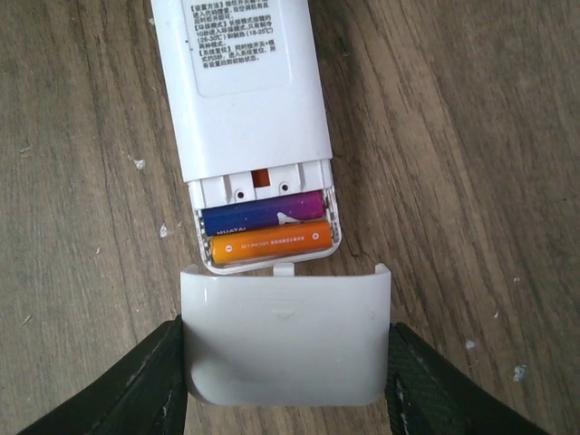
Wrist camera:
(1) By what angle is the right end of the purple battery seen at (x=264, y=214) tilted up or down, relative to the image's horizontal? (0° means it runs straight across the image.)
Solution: Up by 11 degrees
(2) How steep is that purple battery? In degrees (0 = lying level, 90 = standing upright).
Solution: 3 degrees
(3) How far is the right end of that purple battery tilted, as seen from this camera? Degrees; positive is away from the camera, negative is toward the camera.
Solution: 1
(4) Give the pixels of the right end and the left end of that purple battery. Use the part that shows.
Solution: (x=324, y=202) and (x=203, y=225)
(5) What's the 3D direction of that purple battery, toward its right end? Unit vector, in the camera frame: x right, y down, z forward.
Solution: x=0.98, y=-0.19, z=0.08
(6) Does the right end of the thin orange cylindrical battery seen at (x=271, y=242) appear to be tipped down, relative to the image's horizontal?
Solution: No
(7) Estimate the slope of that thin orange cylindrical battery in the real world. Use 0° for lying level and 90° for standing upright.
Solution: 1 degree
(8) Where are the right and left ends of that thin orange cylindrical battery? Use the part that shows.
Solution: (x=331, y=233) and (x=211, y=252)
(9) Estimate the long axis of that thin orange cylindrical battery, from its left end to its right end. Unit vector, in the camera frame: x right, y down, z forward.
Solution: x=0.99, y=-0.15, z=0.04
